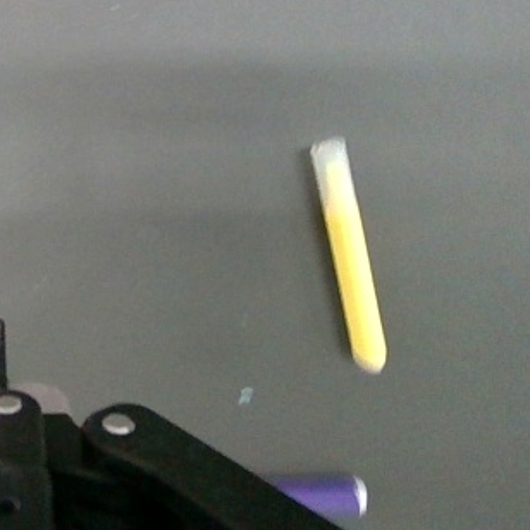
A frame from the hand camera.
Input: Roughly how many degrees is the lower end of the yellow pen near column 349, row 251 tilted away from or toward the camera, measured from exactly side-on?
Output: away by 32 degrees
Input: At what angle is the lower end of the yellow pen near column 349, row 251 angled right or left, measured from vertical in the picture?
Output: right by 12 degrees
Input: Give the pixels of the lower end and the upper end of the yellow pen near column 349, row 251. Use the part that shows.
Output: column 374, row 372 and column 326, row 139
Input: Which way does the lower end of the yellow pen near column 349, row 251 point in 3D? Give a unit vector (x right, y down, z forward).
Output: x=0.17, y=0.84, z=0.52
